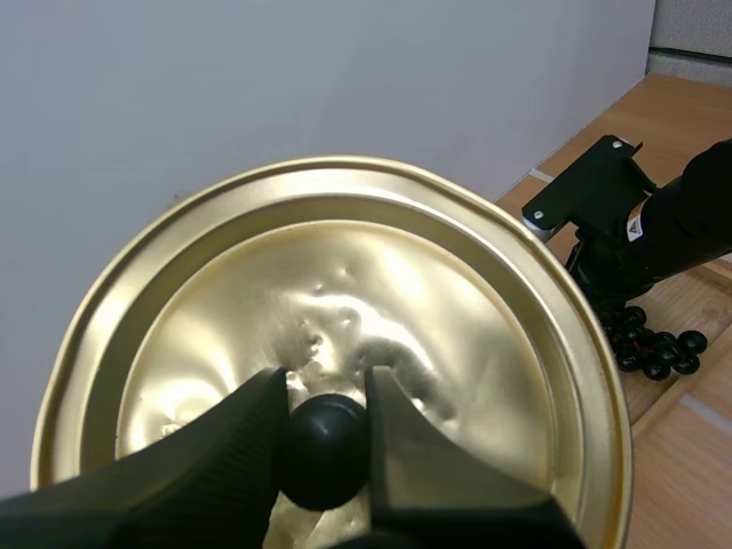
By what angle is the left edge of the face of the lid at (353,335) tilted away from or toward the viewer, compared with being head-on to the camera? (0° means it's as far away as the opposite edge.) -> 2 degrees away
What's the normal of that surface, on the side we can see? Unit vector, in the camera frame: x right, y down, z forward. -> x=-0.01, y=-0.17, z=-0.99
